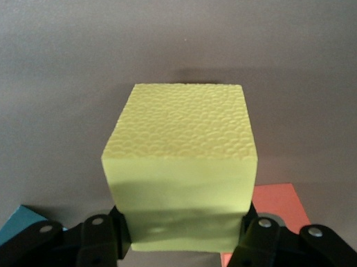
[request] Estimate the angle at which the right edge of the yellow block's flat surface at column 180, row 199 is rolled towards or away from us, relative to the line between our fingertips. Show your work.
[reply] Normal (right, down, forward): [-0.08, 0.59, -0.80]
Line between the fingertips: [0.99, -0.01, -0.10]
Result: 1° towards us
